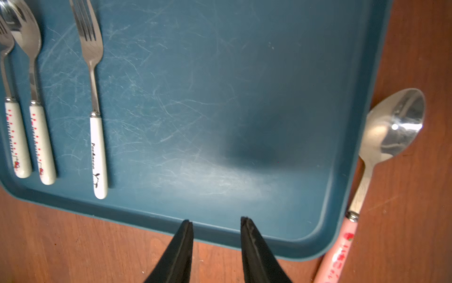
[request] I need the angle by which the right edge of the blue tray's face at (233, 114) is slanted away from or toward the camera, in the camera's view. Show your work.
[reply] Normal (right, down, forward): [-0.12, 0.18, -0.98]
Result: 4° toward.
